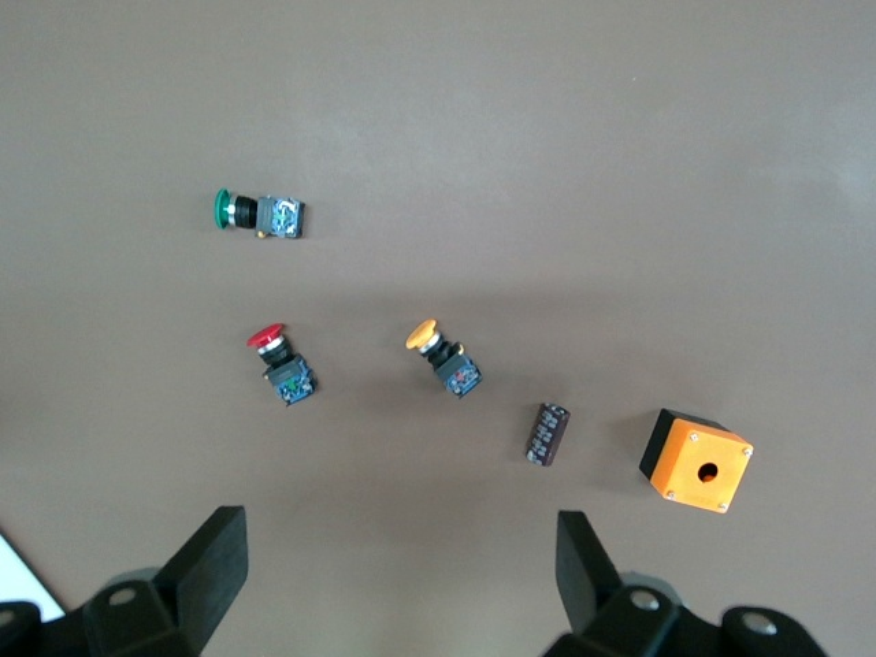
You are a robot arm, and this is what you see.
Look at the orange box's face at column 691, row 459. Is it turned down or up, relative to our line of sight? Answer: Down.
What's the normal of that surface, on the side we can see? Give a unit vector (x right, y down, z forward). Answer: [0.02, 0.19, -0.98]
